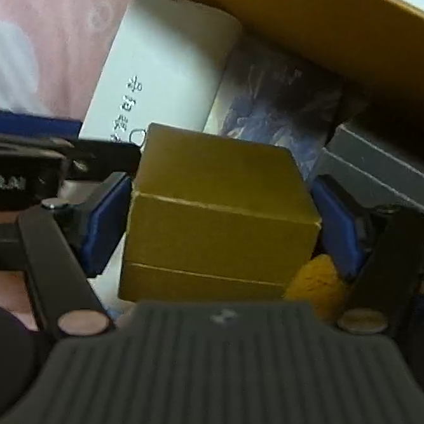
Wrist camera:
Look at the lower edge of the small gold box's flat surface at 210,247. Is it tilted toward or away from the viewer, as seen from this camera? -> away from the viewer
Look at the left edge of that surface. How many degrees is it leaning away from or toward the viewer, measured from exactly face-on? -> 4 degrees away from the viewer
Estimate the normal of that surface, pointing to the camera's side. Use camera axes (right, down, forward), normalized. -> [-0.05, 0.53, -0.85]
